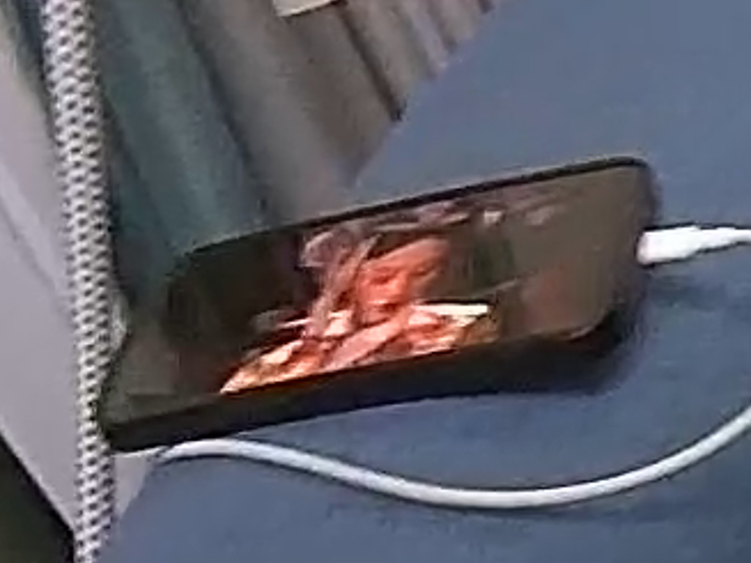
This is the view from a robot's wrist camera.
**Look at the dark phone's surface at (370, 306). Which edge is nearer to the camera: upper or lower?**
the lower edge

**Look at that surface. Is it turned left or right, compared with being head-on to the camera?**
left

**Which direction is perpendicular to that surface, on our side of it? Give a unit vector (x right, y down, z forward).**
(-0.40, -0.75, -0.52)

